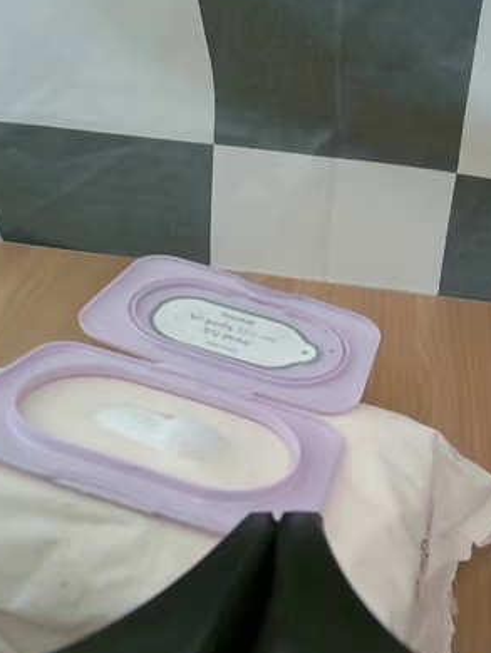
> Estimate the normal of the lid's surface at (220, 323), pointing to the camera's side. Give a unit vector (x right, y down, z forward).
x=0.03, y=-0.86, z=-0.51
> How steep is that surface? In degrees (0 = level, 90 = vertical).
3°.
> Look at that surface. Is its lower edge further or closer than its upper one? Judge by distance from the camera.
Closer.
